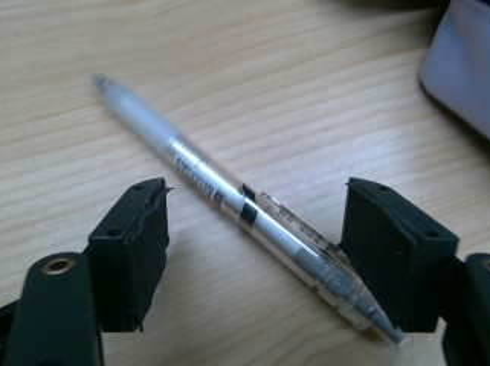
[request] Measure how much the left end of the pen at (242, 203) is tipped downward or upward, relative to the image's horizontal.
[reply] up by 40°
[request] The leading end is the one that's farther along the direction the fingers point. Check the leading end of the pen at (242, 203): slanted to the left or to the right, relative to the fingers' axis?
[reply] left
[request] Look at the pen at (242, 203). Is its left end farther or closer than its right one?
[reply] farther
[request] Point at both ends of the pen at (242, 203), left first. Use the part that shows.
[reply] (91, 79) and (406, 339)
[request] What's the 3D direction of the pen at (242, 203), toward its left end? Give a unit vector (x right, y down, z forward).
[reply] [-0.75, -0.60, 0.29]
